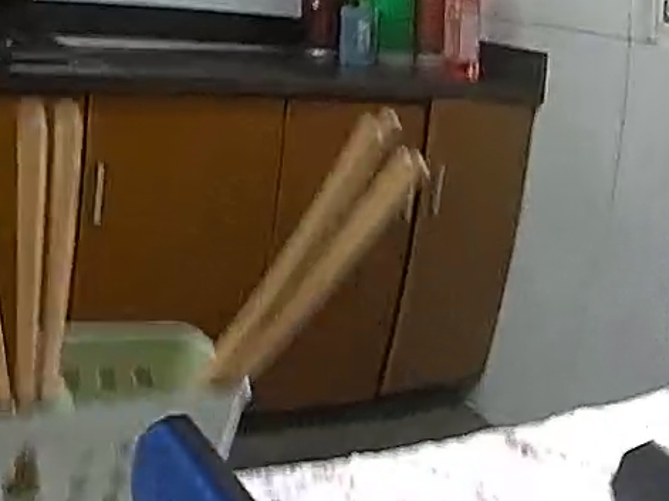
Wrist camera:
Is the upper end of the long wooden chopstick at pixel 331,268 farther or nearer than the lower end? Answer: nearer
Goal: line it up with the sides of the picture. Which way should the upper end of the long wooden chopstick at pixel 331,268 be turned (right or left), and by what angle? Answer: turn it left by 39 degrees
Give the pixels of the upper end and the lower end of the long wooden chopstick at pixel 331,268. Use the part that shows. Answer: 419,153 and 236,378
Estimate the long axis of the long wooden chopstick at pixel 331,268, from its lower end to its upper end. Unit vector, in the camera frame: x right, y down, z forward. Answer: x=0.63, y=-0.73, z=-0.24
